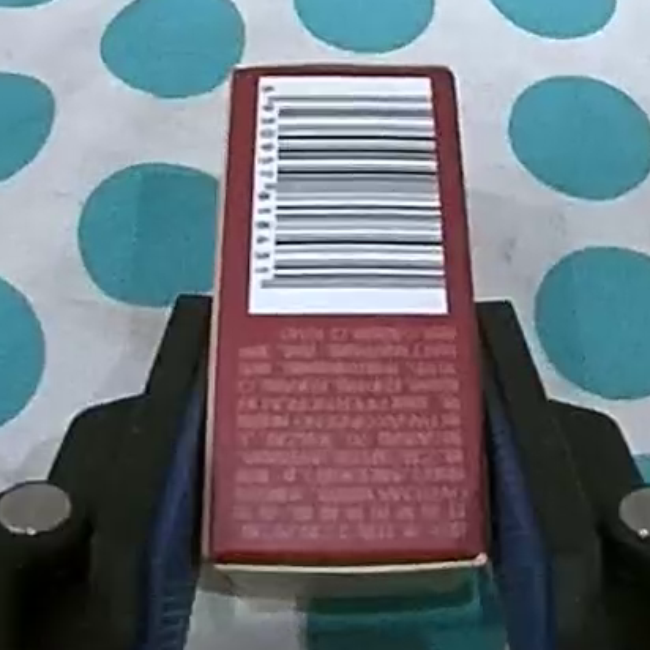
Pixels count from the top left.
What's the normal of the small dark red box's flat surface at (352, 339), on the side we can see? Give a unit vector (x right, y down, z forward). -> (-0.01, -0.36, -0.93)
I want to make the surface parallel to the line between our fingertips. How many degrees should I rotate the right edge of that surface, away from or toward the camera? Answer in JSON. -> {"turn": "none", "degrees": 0}
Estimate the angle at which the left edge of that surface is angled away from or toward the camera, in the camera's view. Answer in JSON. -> {"direction": "toward", "degrees": 1}
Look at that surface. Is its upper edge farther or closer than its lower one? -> farther
